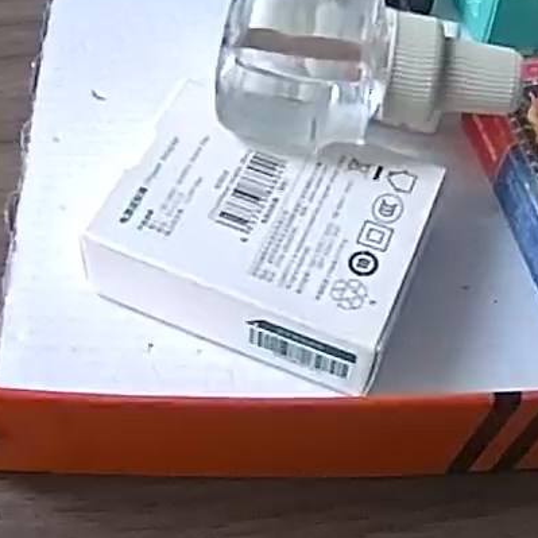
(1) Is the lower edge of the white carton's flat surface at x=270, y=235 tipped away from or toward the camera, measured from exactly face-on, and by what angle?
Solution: Toward the camera by 34°.
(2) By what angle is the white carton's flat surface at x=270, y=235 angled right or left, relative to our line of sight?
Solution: Right by 3°.
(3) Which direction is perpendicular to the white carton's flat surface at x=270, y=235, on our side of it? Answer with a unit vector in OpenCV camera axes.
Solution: [0.04, -0.54, -0.84]
